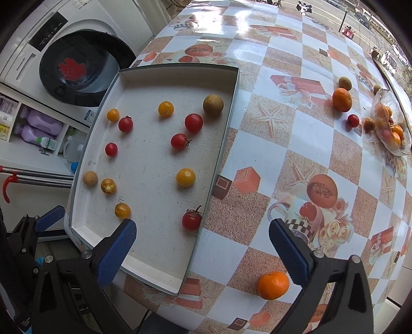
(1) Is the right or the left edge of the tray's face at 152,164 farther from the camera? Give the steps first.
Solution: Normal (right, down, forward): x=-0.16, y=-0.18, z=-0.97
Result: Left.
